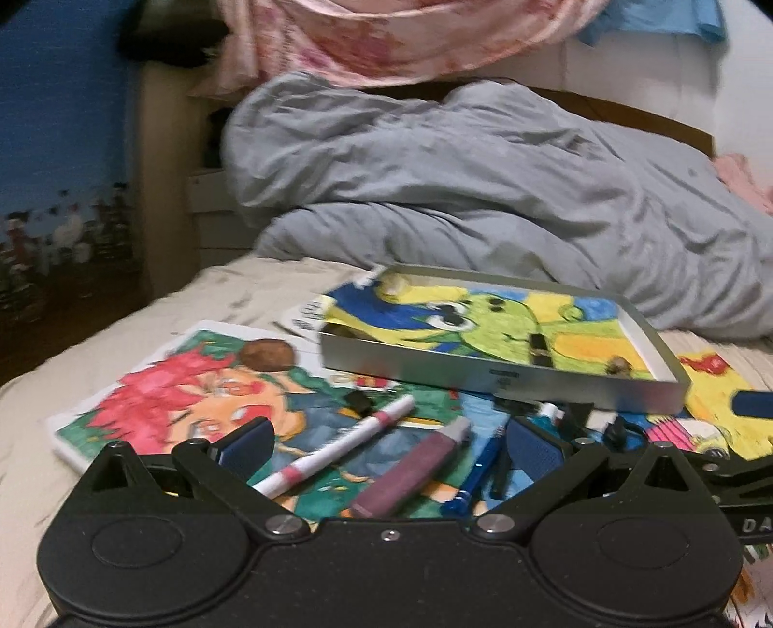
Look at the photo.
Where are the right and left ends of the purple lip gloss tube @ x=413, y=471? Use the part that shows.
x=466, y=418 and x=357, y=521

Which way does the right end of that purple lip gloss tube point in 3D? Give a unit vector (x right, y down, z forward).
(0.63, -0.28, 0.72)

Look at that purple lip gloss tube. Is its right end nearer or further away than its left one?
further away

